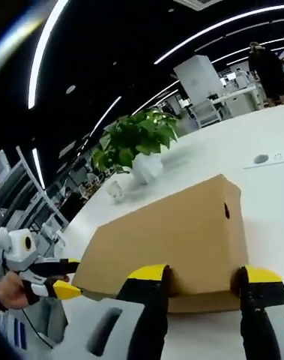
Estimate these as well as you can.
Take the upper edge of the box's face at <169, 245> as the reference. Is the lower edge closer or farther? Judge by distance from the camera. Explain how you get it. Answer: Normal (right, down, forward): (-0.61, -0.76, -0.24)
Result: Closer.
